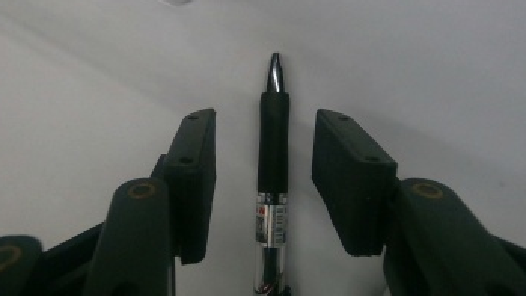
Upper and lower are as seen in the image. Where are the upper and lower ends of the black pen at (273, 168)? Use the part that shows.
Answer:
(277, 53) and (268, 295)
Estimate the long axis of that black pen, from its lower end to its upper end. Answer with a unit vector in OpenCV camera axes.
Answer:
x=0.04, y=-1.00, z=-0.04
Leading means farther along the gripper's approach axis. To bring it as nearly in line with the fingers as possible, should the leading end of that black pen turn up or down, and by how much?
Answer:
turn it down by 69°
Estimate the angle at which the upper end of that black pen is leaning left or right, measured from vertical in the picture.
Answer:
right by 2°
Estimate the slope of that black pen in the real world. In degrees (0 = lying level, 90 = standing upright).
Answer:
1°
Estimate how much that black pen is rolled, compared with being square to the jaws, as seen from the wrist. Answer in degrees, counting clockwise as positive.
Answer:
2
